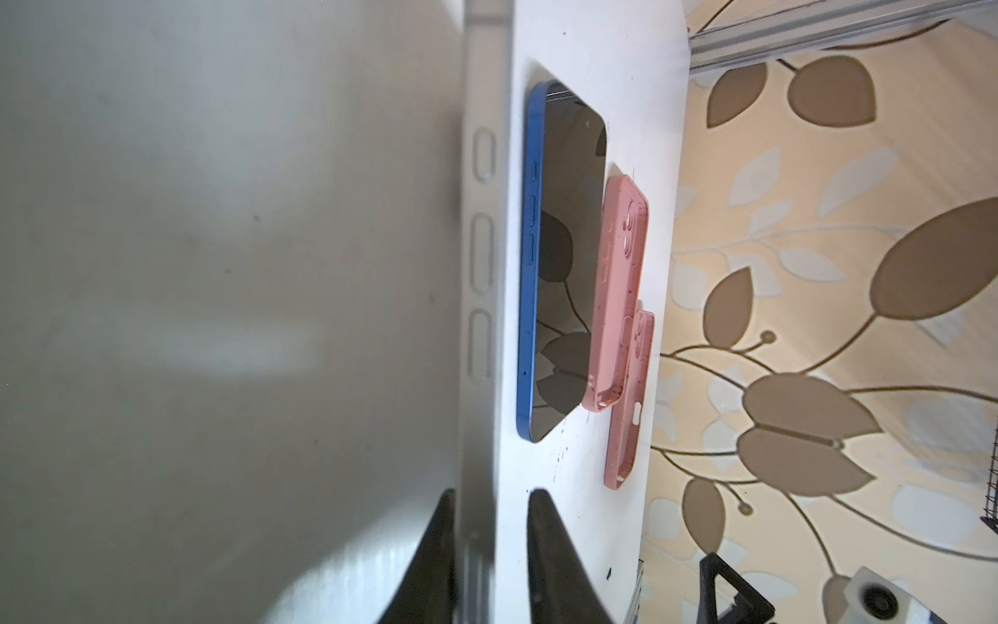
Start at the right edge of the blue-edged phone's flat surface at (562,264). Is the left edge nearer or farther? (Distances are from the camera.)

Nearer.

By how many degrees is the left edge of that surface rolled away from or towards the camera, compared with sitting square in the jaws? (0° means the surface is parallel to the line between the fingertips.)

54° towards.

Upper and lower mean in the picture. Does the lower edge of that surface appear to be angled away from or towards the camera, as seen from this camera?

Away.

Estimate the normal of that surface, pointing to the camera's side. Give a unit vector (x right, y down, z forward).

[0.81, 0.13, -0.56]

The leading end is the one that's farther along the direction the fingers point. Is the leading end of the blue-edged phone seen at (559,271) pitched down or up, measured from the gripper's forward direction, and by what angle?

74° up.

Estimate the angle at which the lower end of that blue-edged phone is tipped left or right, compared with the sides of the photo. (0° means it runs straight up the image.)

3° left.

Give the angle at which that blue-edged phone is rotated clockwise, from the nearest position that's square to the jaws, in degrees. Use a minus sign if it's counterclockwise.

2

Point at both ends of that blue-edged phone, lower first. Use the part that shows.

(549,443) and (571,79)

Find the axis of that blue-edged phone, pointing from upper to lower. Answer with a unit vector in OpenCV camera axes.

[-0.03, 0.98, 0.19]

